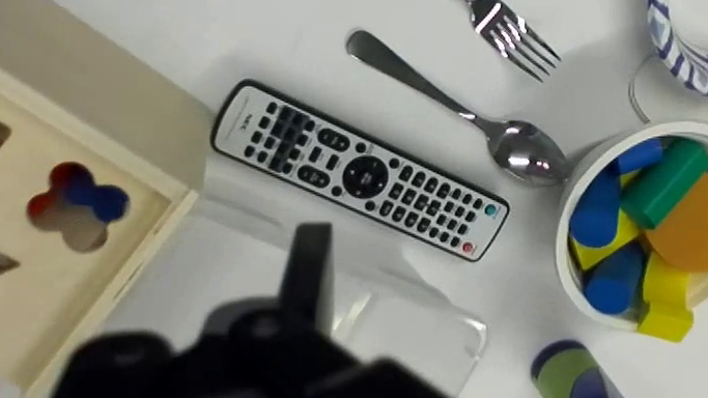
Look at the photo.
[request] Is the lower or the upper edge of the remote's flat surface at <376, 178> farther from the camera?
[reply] lower
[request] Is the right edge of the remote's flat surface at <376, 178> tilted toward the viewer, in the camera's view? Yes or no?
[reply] no
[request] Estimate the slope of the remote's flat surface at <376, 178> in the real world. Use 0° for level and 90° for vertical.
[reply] 3°
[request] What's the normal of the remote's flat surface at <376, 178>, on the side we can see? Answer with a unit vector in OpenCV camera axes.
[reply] x=0.17, y=0.43, z=-0.89
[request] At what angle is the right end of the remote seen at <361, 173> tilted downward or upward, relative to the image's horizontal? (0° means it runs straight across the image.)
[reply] 25° down
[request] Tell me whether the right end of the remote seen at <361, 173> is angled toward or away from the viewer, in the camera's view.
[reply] away
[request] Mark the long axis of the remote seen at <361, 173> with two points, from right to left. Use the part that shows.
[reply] <497, 237> and <222, 108>
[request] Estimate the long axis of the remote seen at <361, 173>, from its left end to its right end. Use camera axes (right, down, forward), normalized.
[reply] x=0.85, y=0.39, z=0.34
